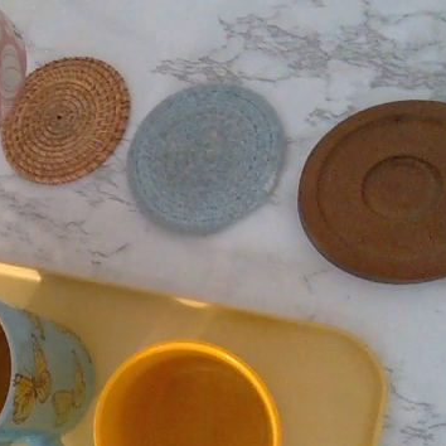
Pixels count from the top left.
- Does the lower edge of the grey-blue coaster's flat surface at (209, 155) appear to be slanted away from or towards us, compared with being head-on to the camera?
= towards
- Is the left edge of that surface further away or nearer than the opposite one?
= further away
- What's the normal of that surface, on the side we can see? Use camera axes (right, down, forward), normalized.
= [-0.10, -0.34, -0.93]
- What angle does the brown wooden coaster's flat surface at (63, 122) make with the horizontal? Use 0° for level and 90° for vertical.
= 0 degrees
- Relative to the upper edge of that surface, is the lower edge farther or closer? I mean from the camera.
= closer
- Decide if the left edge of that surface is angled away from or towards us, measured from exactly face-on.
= away
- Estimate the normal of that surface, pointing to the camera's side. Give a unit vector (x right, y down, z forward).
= [-0.10, -0.35, -0.93]
